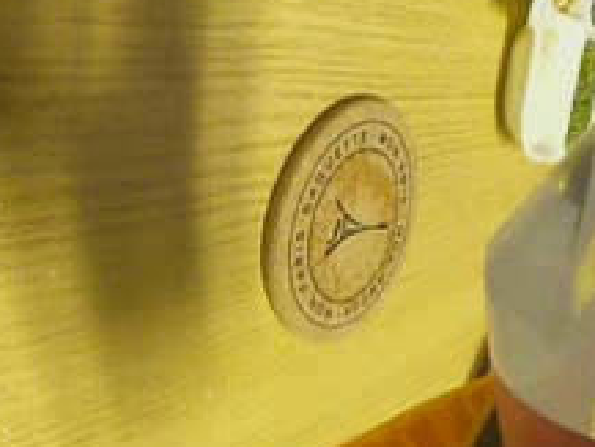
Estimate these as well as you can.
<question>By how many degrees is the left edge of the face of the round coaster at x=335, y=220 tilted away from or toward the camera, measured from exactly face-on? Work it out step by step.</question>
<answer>Normal (right, down, forward): (0.77, 0.18, -0.61)
Result: 54° toward</answer>
